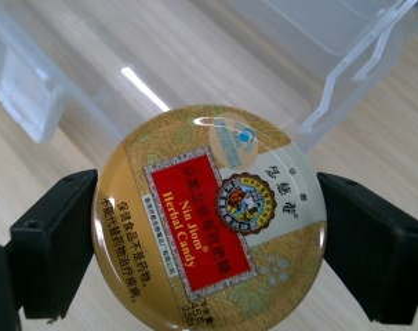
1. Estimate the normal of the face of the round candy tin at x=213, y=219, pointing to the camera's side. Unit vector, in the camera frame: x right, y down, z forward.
(0.12, -0.19, -0.97)
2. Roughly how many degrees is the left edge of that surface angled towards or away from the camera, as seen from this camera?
Towards the camera by 8°
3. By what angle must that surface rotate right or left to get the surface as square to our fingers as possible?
0°
